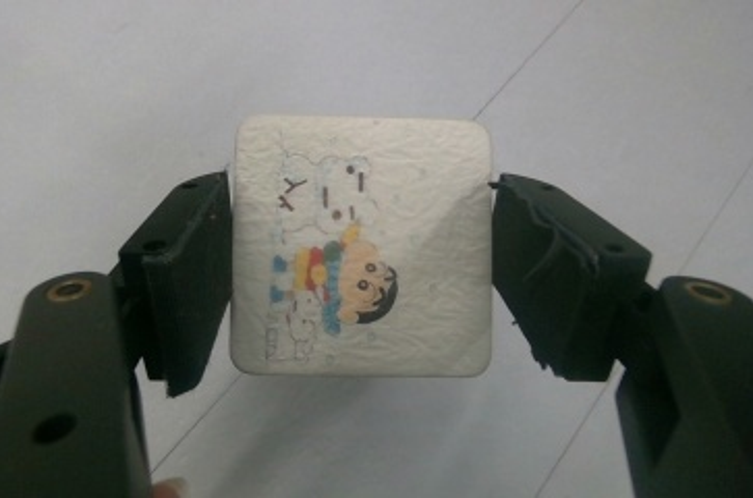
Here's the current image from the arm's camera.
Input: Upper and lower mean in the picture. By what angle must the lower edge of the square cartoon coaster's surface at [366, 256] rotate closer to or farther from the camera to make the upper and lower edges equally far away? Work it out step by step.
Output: Normal (right, down, forward): x=0.14, y=-0.14, z=-0.98
Result: Turn it 7 deg farther from the camera
